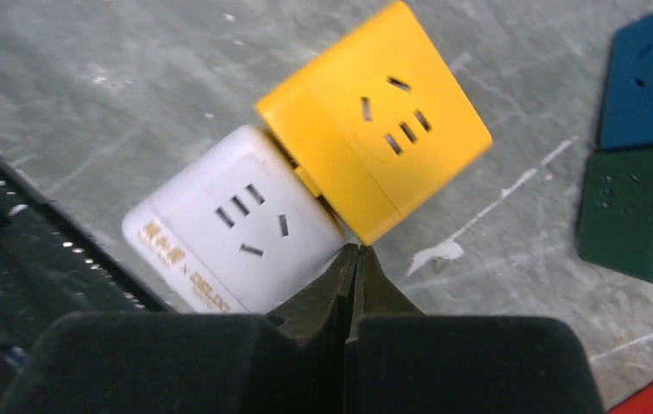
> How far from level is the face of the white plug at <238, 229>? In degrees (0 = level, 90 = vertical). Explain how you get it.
Normal (right, down, forward): [0.02, 0.07, -1.00]
Up: [-0.01, 0.21, -0.98]
Result: 8°
